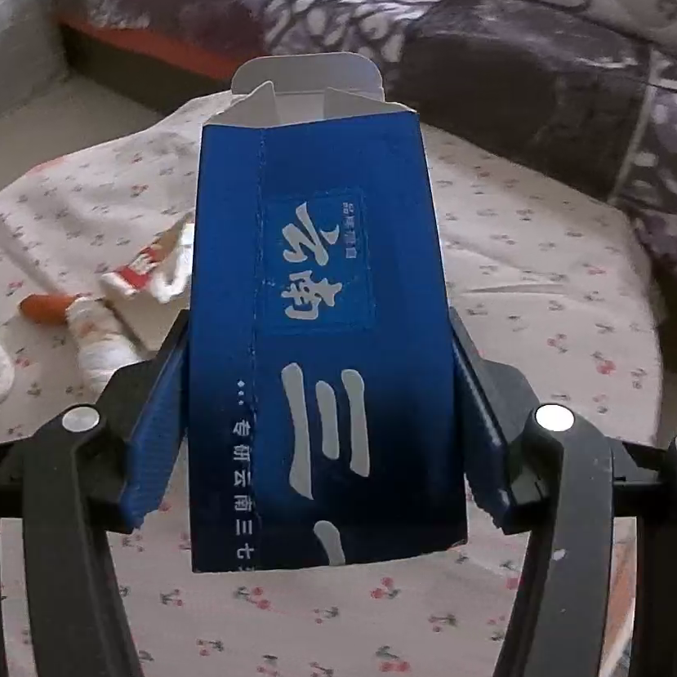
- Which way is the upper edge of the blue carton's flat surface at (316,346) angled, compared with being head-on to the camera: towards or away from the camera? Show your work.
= Normal (right, down, forward): [-0.03, -0.21, -0.98]
Result: away
